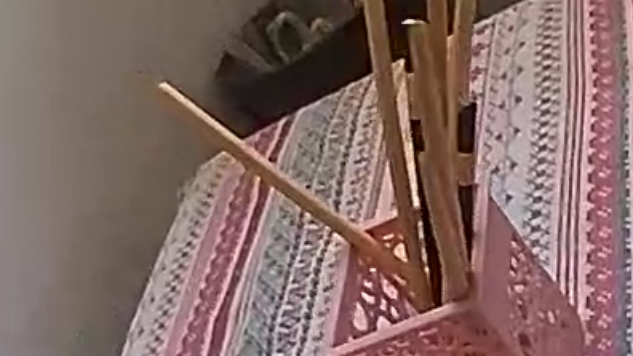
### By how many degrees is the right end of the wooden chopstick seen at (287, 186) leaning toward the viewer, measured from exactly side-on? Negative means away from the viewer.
14

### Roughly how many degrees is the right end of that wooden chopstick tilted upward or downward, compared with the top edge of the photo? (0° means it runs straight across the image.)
37 degrees downward

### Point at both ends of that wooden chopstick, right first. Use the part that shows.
(420, 286) and (157, 85)

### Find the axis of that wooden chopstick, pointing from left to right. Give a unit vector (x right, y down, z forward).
[0.78, 0.58, -0.22]

